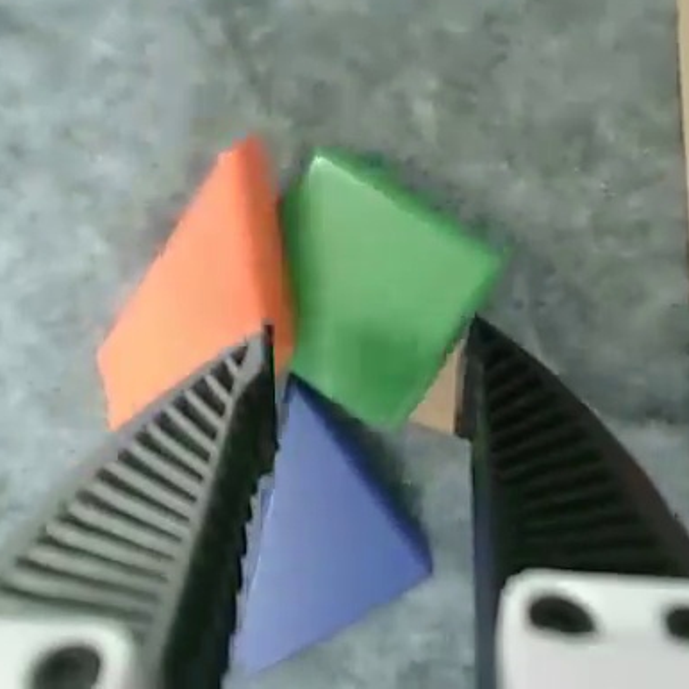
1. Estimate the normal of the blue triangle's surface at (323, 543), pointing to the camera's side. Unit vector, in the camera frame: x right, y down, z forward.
x=0.04, y=0.32, z=-0.95
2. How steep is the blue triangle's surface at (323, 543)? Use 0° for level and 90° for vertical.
4°.
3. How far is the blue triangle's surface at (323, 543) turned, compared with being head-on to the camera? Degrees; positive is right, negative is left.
1
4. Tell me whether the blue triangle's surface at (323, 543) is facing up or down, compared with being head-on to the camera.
Down.
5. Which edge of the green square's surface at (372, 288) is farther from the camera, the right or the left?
Left.
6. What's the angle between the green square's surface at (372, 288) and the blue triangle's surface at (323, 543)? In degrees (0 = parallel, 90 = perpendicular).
24°.
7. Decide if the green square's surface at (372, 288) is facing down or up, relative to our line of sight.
Down.
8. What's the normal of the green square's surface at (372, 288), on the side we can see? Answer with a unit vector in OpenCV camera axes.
x=-0.37, y=0.28, z=-0.89
